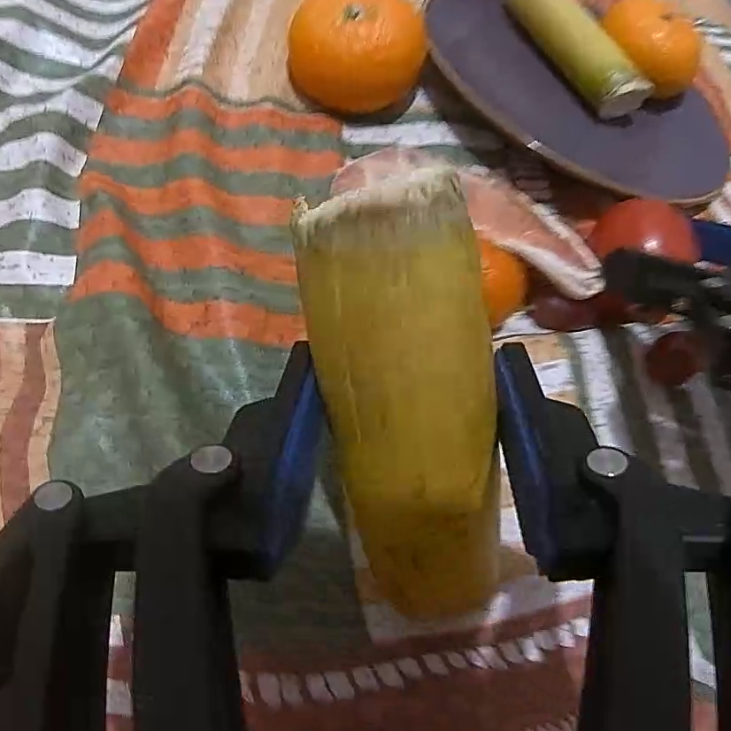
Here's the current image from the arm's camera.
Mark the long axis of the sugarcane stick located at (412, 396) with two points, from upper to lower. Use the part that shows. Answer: (381, 170) and (446, 619)
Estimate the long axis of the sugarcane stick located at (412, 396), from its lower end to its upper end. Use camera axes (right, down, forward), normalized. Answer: (-0.15, -0.88, -0.45)
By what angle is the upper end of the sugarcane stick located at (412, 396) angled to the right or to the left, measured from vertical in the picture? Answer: 8 degrees left
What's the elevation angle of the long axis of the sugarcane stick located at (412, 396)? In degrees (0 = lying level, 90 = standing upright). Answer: 44 degrees
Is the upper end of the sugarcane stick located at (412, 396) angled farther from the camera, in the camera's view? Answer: nope
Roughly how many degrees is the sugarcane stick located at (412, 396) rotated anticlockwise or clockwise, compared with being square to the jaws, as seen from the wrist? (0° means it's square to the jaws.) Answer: 7 degrees anticlockwise
